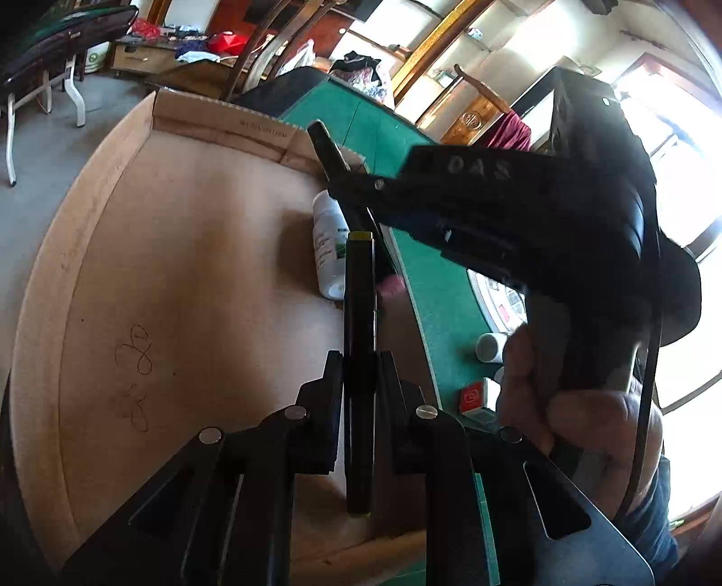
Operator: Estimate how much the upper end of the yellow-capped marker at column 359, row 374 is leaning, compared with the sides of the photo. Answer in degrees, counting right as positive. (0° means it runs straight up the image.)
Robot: 0
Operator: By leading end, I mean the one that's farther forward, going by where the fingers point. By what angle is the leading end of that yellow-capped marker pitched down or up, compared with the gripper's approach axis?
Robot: up by 58°
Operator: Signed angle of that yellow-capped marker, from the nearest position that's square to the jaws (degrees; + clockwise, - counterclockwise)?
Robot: 0
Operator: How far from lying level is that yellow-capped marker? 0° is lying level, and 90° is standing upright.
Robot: 14°
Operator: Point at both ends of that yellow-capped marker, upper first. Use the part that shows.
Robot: column 359, row 230 and column 359, row 515
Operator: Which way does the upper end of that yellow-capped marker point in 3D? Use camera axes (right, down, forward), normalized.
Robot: [0.00, -0.96, 0.29]
